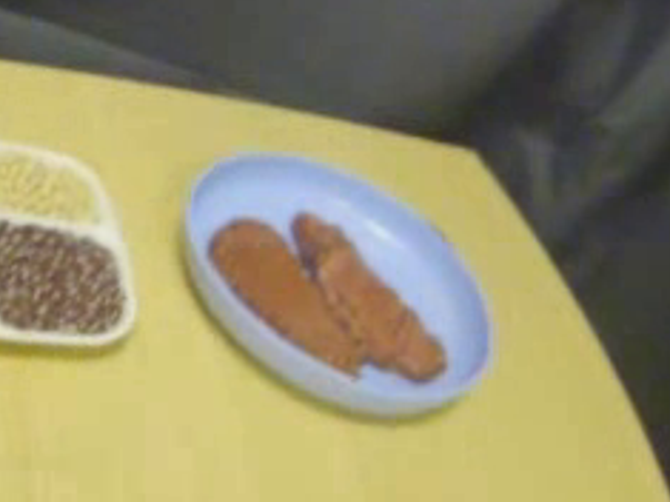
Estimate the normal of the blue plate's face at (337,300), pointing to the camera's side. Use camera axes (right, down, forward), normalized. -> (0.45, -0.73, -0.51)
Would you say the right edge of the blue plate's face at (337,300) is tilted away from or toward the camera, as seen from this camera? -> away
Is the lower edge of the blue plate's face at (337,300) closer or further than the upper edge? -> closer
